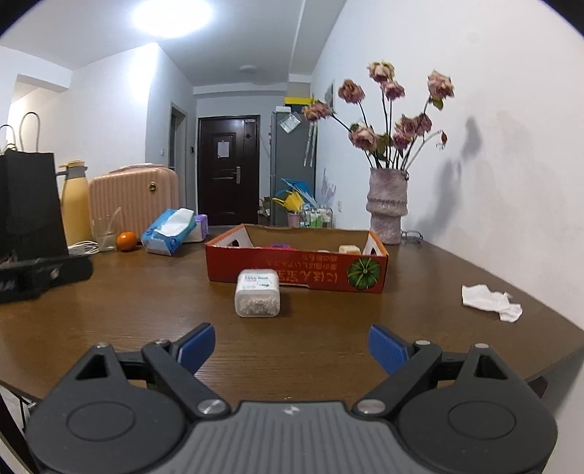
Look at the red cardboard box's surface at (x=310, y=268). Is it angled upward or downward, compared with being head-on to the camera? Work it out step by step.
Normal (right, down, forward): (-0.14, 0.25, -0.96)
Result: Down
